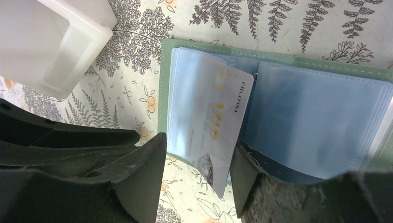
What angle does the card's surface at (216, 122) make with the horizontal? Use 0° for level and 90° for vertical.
25°
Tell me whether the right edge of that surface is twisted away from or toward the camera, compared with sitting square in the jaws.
toward the camera
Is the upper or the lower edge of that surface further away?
the lower edge
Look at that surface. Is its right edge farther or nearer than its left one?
nearer
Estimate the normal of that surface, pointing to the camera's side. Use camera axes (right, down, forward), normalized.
x=-0.85, y=0.08, z=-0.52
